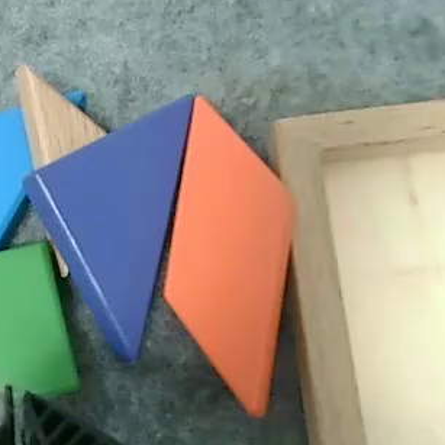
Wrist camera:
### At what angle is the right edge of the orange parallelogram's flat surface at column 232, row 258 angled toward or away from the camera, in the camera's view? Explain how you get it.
Normal (right, down, forward): [0.11, -0.36, -0.93]
Result: 8° away from the camera

